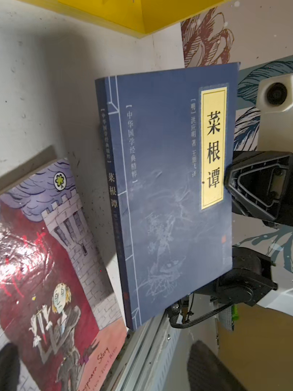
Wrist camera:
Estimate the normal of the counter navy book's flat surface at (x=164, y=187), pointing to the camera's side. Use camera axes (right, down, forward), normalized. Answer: x=0.64, y=0.19, z=-0.75
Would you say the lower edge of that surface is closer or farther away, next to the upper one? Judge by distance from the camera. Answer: farther away
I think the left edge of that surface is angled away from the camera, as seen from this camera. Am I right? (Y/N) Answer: N
